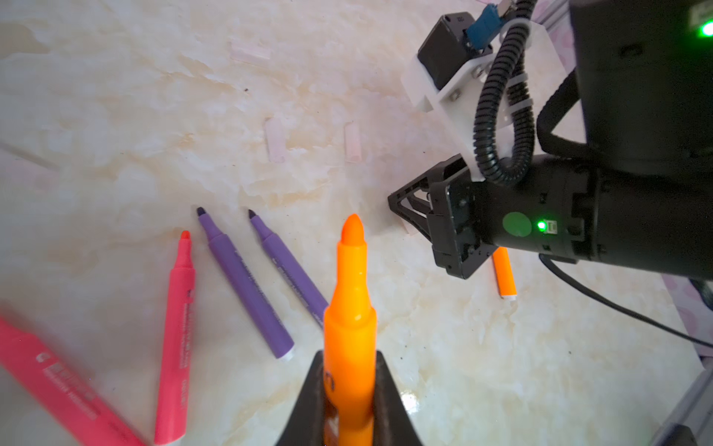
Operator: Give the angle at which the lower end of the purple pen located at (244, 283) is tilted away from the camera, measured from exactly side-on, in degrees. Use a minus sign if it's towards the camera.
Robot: -6
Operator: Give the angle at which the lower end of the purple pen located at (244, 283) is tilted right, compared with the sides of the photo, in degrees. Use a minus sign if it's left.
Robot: 31
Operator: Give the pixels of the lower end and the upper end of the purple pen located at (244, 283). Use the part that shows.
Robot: (289, 358) and (198, 207)
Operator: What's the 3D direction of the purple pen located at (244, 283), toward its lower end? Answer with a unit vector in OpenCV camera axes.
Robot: x=0.57, y=0.82, z=-0.04
